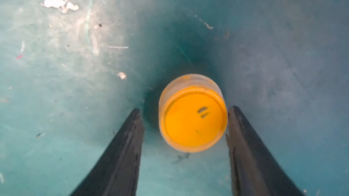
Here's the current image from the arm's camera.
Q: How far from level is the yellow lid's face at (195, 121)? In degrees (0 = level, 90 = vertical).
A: 2 degrees.
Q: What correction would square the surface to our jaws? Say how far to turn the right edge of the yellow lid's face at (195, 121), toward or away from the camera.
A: Turn it toward the camera by 4 degrees.
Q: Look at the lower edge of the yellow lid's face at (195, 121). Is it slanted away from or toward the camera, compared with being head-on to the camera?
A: Away.
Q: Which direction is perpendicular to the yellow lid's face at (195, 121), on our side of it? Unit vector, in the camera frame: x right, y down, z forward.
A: x=0.03, y=0.55, z=-0.83
